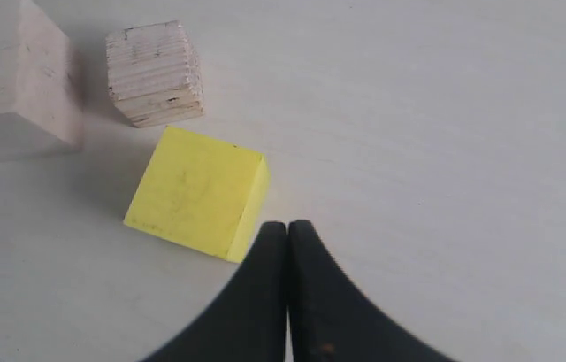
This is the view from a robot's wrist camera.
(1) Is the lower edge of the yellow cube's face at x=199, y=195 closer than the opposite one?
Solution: yes
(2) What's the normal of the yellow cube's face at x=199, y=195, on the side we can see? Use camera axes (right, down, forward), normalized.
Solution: (-0.04, -0.23, -0.97)
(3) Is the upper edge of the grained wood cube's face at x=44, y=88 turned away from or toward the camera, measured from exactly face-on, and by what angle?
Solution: toward the camera by 8 deg
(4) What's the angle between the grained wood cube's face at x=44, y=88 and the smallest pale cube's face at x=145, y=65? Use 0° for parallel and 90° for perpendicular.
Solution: 90 deg
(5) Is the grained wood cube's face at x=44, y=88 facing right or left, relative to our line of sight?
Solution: right
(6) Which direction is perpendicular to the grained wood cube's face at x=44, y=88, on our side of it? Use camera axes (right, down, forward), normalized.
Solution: (0.99, 0.11, -0.06)
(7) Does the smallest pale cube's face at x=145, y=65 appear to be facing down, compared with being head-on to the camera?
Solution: no
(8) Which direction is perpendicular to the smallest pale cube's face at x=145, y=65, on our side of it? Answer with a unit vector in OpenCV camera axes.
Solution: (-0.04, -0.22, -0.97)
